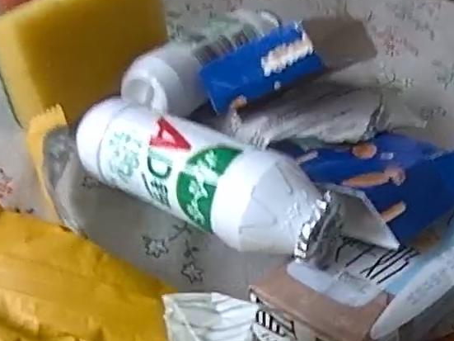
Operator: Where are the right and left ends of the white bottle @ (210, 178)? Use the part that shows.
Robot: (339, 242) and (80, 119)
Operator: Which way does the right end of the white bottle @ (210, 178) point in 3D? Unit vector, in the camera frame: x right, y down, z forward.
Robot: [0.80, 0.38, -0.47]
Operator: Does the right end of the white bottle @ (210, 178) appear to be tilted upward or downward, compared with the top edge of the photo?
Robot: Downward
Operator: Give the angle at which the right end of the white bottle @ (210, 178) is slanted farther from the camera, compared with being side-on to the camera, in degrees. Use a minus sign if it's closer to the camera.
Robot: -32
